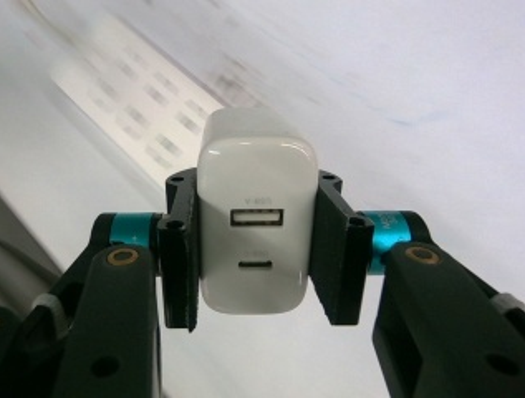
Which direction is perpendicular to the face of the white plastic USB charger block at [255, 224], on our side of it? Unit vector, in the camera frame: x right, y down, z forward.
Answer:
[0.11, 0.31, -0.94]
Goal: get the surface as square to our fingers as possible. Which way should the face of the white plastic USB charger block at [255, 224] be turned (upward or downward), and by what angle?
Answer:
0 deg.
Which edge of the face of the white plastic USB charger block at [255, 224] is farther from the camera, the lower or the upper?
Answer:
Lower.
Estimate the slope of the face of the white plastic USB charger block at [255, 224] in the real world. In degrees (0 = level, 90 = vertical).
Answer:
26 deg.
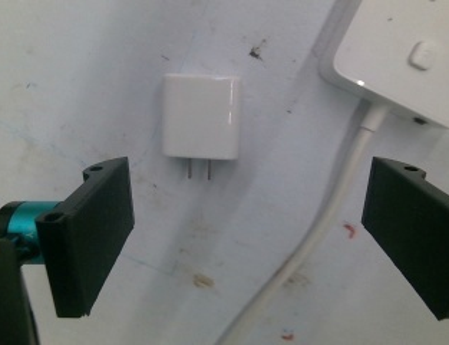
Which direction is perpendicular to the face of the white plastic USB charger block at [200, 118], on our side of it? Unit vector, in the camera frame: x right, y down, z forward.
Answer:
[-0.04, 0.18, -0.98]
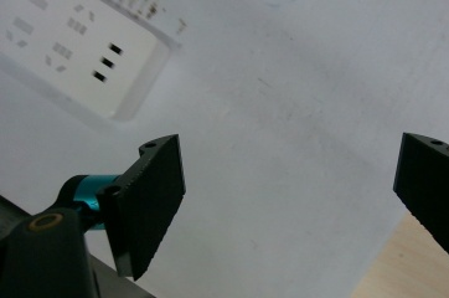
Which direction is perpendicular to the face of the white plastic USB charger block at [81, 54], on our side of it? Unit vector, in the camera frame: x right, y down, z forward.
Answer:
[-0.19, 0.02, -0.98]
